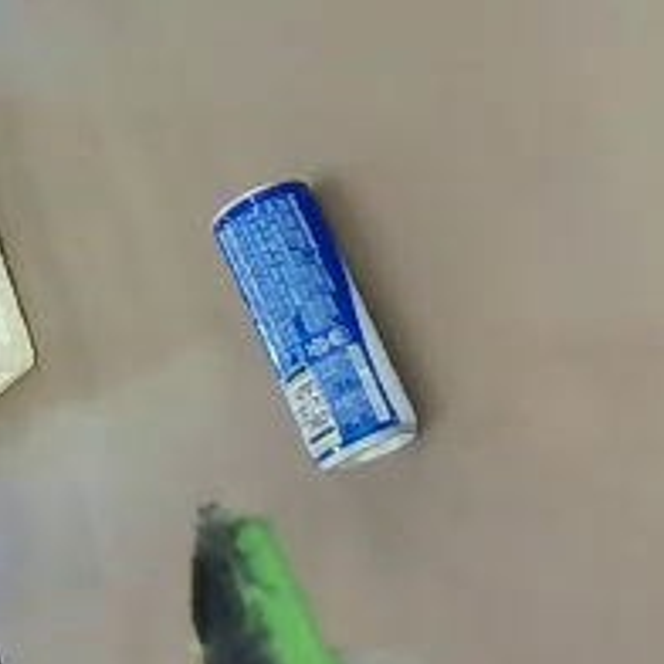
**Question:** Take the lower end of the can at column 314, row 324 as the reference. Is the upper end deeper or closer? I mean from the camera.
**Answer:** Deeper

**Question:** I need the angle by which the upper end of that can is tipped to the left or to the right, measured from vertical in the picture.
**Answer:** 23° left

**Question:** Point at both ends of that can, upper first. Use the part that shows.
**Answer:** column 255, row 190 and column 370, row 460

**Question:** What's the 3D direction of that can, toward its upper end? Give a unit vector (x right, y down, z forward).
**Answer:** [-0.39, -0.89, 0.24]

